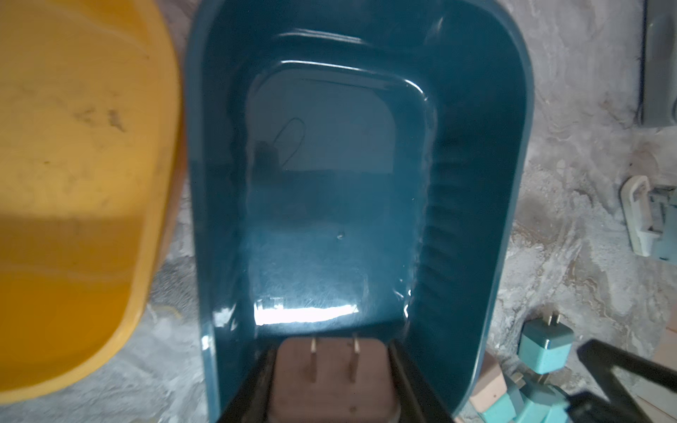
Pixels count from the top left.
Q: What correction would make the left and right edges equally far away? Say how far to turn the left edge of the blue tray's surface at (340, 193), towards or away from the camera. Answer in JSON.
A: {"turn": "away", "degrees": 17}
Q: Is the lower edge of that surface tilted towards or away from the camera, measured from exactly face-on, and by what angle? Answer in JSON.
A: {"direction": "away", "degrees": 9}
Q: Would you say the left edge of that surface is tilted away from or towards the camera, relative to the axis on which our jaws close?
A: towards
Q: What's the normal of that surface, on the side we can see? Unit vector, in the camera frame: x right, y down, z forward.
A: x=0.28, y=0.22, z=-0.94
